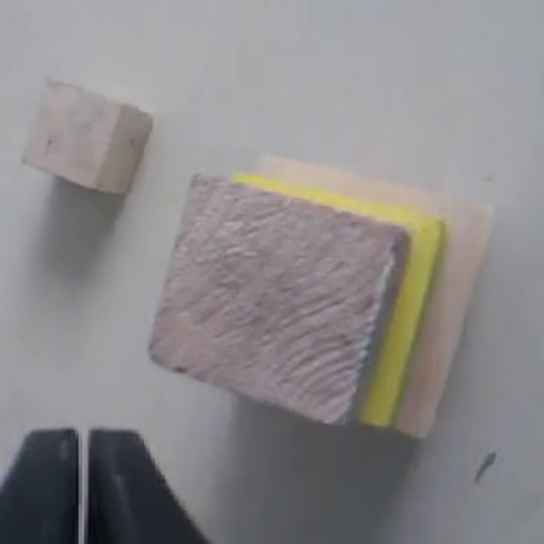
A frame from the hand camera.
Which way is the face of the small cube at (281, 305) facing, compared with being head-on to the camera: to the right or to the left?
Left.
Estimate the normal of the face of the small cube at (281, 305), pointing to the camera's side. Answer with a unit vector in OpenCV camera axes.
[-0.18, 0.01, -0.98]
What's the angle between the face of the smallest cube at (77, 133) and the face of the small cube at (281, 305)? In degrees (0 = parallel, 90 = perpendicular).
1°.
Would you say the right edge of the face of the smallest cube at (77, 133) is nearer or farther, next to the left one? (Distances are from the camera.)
Nearer.
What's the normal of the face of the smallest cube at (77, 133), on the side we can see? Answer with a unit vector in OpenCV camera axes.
[-0.19, 0.01, -0.98]
